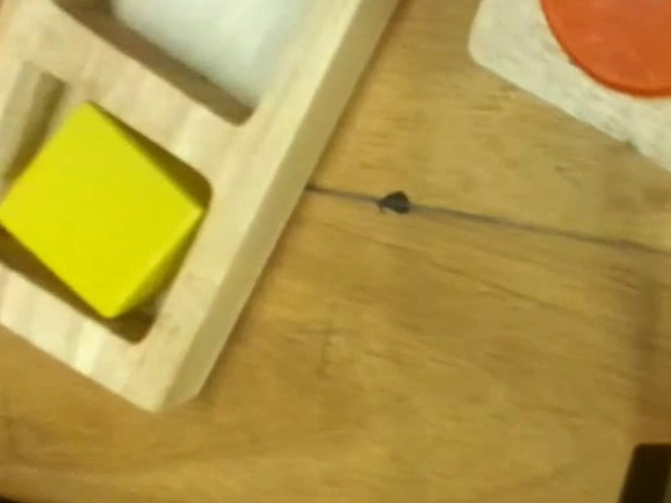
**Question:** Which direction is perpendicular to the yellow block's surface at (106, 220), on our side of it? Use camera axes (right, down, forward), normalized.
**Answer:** x=-0.51, y=0.13, z=-0.85

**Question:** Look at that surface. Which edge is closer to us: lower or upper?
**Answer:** The upper edge

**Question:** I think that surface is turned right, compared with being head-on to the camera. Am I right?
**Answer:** Nope

